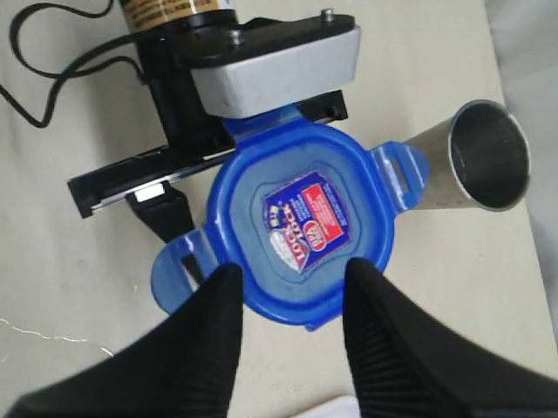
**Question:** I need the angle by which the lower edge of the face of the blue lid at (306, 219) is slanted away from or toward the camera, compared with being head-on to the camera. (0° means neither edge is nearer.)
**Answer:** 5 degrees toward.

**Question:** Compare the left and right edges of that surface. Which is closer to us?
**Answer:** Left.

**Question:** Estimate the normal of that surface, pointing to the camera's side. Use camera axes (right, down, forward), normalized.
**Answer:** [0.46, -0.10, -0.88]

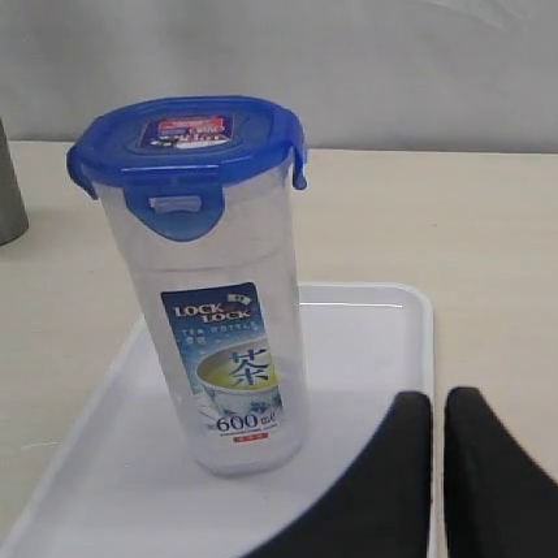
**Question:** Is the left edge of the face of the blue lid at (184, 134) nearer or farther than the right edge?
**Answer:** Farther.

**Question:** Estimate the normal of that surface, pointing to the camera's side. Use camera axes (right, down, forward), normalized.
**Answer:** [-0.14, -0.83, -0.55]

